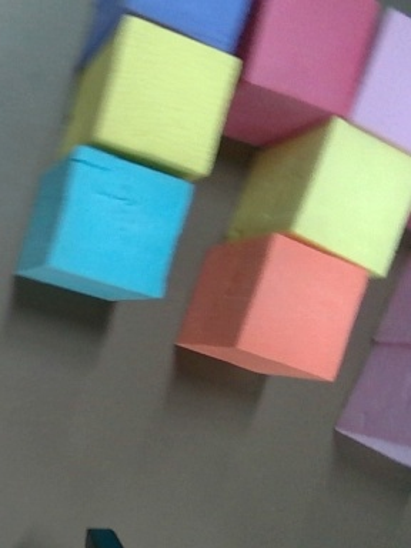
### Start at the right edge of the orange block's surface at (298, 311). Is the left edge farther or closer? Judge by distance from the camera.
Closer

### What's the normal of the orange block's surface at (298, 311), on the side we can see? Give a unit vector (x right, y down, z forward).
[0.53, -0.09, -0.84]

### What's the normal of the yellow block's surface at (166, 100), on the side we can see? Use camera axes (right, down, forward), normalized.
[0.54, -0.06, -0.84]

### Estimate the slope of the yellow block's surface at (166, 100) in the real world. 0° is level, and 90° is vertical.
0 degrees

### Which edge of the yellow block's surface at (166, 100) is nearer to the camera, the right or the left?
The left edge

